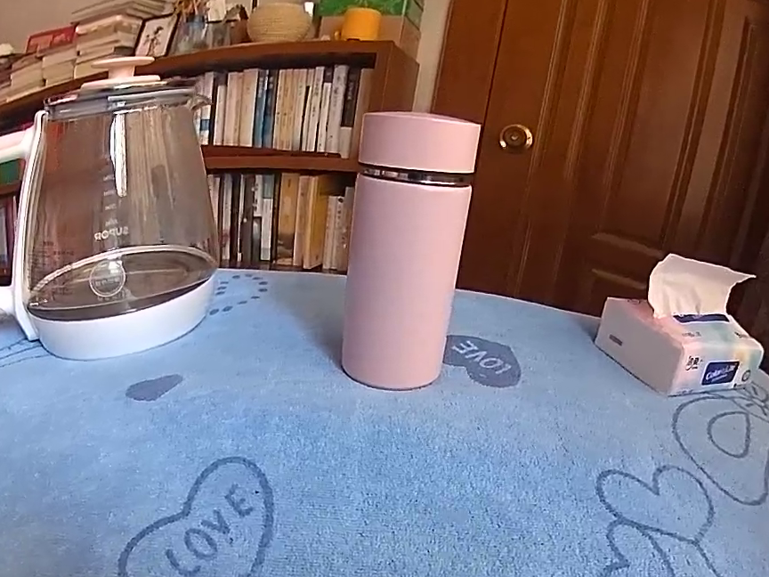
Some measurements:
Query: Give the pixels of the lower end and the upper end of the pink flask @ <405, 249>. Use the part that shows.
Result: <391, 389> and <422, 112>
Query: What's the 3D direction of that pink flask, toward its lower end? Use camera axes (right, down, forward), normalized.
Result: x=-0.08, y=0.94, z=0.32
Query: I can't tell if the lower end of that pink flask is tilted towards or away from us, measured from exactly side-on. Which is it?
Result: Away
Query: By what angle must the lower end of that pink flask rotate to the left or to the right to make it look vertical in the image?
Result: Turn it right by 7 deg
